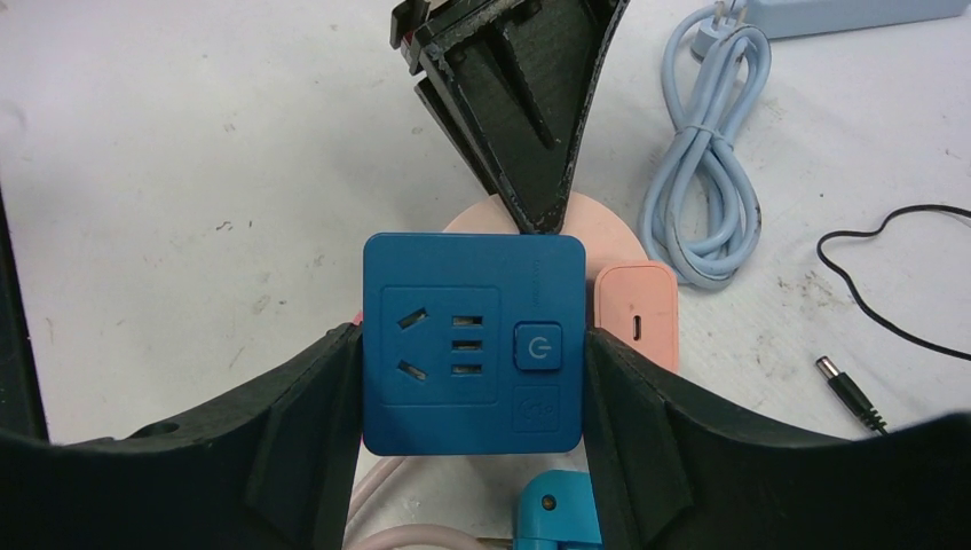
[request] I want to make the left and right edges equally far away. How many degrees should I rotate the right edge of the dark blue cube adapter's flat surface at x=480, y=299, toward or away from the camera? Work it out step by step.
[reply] Normal (right, down, forward): (0.09, -0.07, -0.99)
Result: Turn it toward the camera by 5 degrees.
